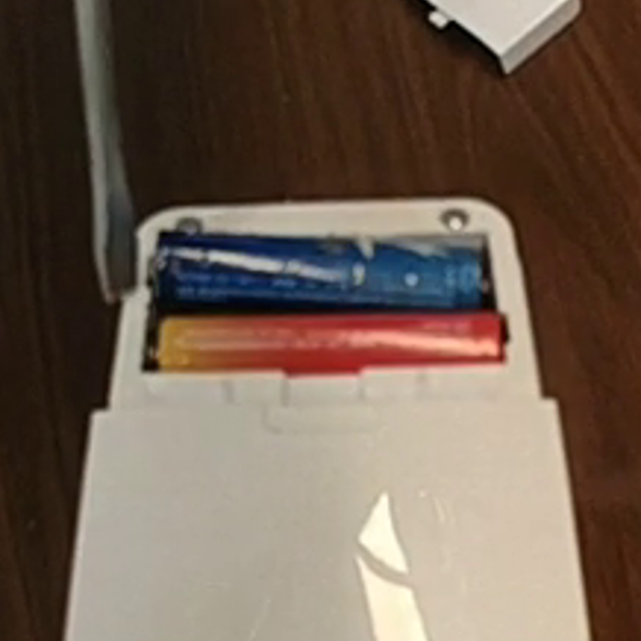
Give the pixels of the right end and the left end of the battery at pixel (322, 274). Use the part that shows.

(489, 275) and (154, 273)

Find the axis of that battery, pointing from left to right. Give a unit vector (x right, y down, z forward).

[1.00, 0.01, -0.01]

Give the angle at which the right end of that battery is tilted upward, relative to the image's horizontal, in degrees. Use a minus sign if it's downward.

0

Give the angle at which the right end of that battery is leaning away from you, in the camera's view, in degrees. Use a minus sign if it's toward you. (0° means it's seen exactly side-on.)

-1

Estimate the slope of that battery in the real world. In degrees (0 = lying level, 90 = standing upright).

21°.

